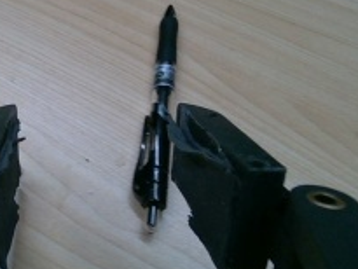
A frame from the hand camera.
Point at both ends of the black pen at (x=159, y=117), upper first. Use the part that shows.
(x=172, y=6) and (x=145, y=229)
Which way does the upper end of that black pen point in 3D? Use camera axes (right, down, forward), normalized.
x=0.08, y=-0.84, z=0.53
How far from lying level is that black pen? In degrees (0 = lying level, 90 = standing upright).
2°
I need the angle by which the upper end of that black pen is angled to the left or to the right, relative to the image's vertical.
7° right
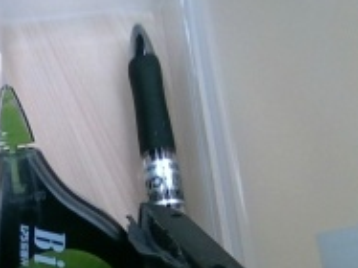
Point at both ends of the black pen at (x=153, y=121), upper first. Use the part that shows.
(x=137, y=25) and (x=168, y=211)
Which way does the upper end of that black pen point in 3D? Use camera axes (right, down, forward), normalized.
x=-0.18, y=-0.90, z=0.40
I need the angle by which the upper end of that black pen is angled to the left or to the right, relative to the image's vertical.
9° left
